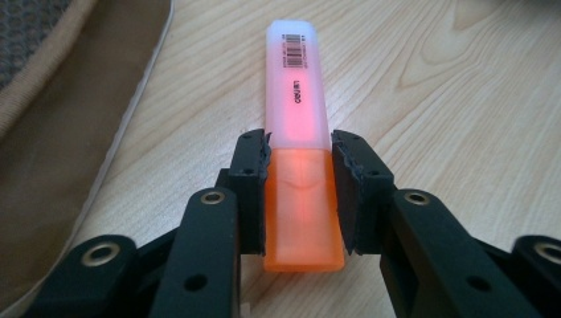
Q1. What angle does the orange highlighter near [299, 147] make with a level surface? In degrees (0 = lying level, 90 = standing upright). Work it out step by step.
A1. Ends: lower [307, 271]; upper [290, 19]
Axis, upper to lower (right, down, forward): (0.03, 0.91, -0.42)
Up: (0.09, -0.48, -0.87)
Result: 4°

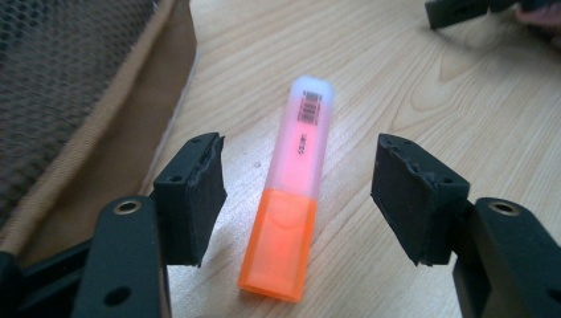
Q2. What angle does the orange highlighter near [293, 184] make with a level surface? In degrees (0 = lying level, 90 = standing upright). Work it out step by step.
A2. Ends: upper [314, 77]; lower [270, 296]
Axis, lower to upper (right, down, forward): (0.20, -0.81, 0.55)
Up: (0.12, -0.54, -0.83)
Result: 0°

